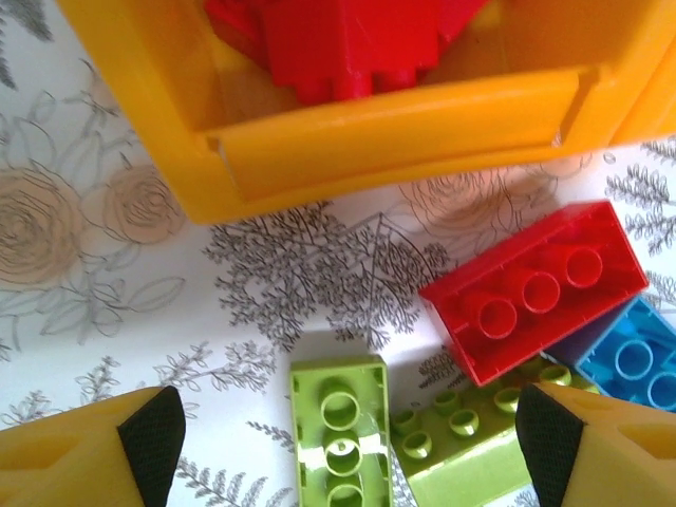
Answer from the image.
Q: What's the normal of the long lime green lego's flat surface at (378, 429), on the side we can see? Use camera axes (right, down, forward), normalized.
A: [0.09, 0.08, -0.99]
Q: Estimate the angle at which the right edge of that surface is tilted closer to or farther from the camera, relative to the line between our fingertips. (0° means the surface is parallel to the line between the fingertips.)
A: farther from the camera by 6 degrees
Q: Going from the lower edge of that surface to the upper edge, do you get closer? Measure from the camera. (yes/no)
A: yes
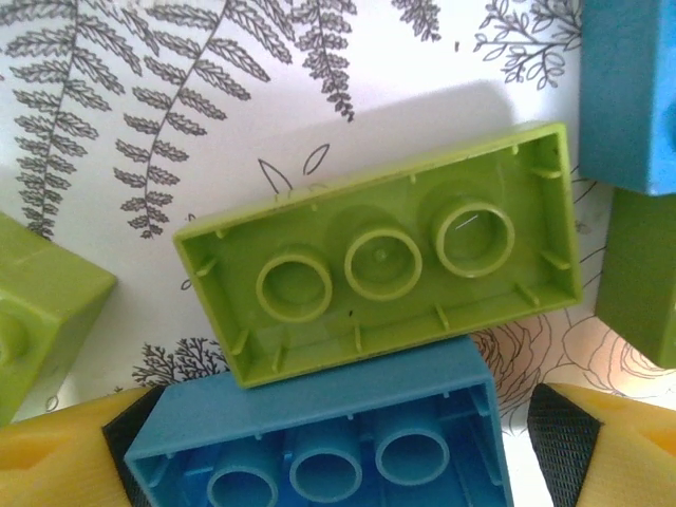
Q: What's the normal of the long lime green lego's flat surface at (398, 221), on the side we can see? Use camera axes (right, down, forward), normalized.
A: [0.00, 0.32, -0.95]
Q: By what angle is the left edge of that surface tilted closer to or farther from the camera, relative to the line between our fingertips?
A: closer to the camera by 1 degree
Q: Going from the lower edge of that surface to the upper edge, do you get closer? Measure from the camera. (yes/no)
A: yes
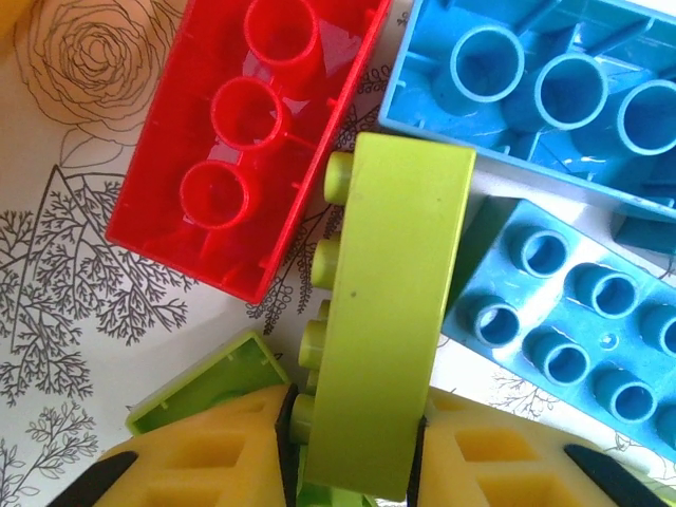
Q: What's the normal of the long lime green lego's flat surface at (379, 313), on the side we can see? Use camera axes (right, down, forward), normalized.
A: [-0.05, 0.17, -0.98]
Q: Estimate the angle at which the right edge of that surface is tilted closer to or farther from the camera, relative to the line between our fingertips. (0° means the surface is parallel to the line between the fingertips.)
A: closer to the camera by 2 degrees
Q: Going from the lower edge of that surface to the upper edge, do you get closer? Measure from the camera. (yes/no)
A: yes
